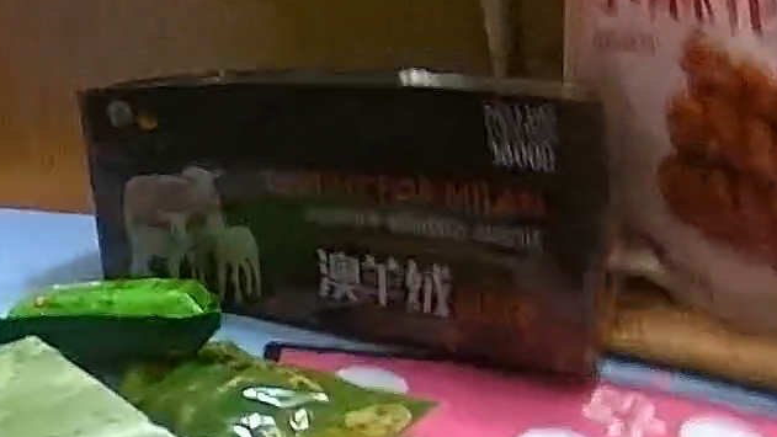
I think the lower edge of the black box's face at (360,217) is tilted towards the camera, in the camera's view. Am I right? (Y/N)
N

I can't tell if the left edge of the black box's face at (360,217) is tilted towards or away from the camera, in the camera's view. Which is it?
Away.

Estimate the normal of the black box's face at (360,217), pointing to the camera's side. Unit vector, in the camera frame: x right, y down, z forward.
[-0.33, 0.19, -0.92]

